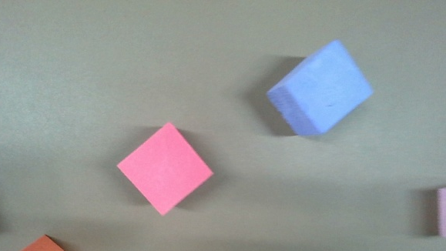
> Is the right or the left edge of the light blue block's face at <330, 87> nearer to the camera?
left
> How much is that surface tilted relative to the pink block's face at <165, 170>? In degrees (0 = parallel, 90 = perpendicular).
3 degrees
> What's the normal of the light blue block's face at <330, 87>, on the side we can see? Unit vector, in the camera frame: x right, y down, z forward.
[0.12, -0.04, -0.99]
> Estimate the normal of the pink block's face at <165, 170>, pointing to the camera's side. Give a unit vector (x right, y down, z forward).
[0.14, -0.08, -0.99]
